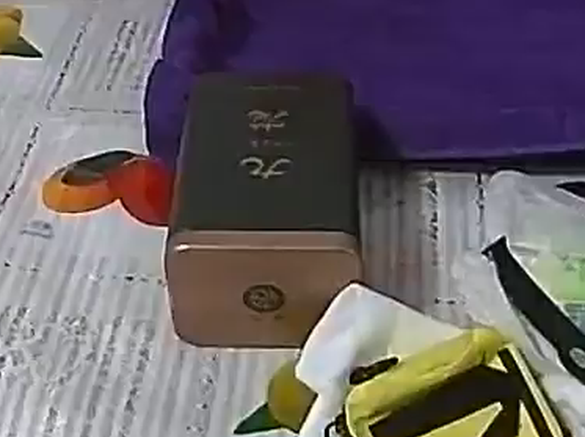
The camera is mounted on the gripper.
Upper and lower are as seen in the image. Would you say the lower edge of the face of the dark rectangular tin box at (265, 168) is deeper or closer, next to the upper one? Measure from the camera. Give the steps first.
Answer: Normal (right, down, forward): x=-0.01, y=-0.71, z=-0.70
Result: Closer.
